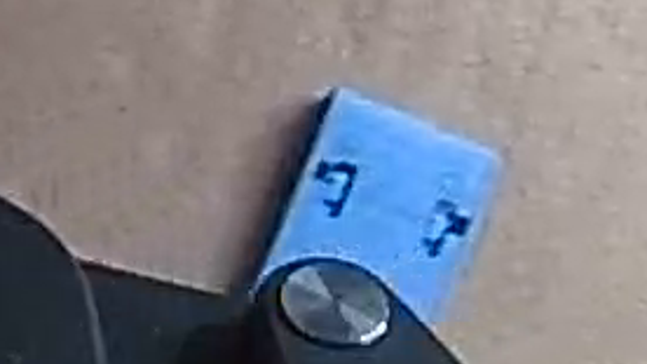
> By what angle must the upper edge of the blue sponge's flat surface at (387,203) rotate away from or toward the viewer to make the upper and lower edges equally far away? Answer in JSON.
{"turn": "toward", "degrees": 5}
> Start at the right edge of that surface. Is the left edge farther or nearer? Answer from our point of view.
Nearer
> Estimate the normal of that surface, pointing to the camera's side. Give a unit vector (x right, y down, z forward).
x=0.34, y=-0.10, z=-0.94
